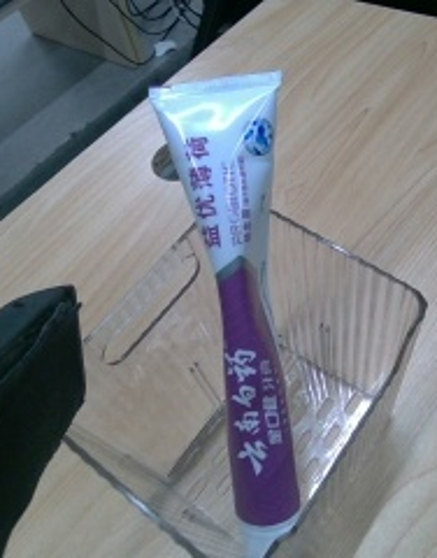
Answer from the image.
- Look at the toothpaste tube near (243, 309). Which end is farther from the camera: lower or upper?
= the lower end
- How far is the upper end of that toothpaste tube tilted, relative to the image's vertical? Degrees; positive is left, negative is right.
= 7
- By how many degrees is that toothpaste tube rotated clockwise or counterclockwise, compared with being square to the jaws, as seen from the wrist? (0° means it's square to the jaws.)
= 7° counterclockwise
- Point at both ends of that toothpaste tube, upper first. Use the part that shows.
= (214, 79) and (274, 552)
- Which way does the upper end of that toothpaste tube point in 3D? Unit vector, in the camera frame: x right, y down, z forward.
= x=-0.13, y=-0.97, z=-0.22
